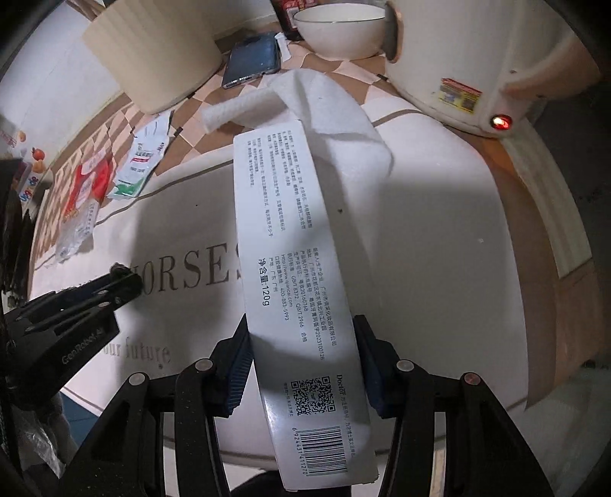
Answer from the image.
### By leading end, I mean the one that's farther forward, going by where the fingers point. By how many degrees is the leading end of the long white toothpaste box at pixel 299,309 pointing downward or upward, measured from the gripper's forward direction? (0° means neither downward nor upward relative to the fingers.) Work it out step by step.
Ends: upper 269,124; lower 334,490
Axis, lower to upper (right, down, forward): (-0.18, -0.92, 0.36)
Fingers: (-0.01, -0.21, 0.98)
Result: Upward by 56 deg.

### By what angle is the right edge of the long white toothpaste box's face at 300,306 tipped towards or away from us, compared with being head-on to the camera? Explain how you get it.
Normal (right, down, forward): (-0.03, -0.36, -0.93)
Result: Towards us by 3 deg.

